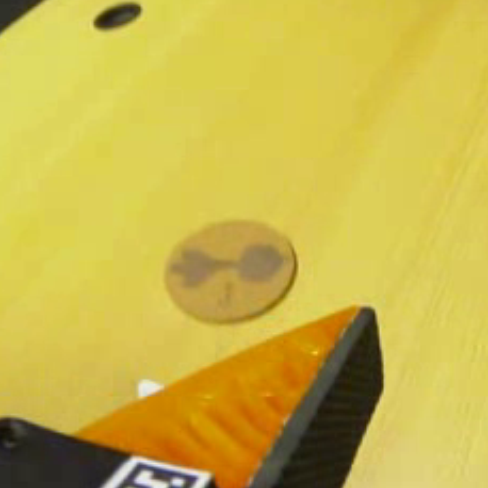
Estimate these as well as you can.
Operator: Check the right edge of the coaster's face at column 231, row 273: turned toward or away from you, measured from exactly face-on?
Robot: toward
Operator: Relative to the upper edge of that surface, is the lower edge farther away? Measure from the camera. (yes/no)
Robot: no
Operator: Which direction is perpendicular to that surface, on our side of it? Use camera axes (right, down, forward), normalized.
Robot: (-0.29, -0.58, -0.76)
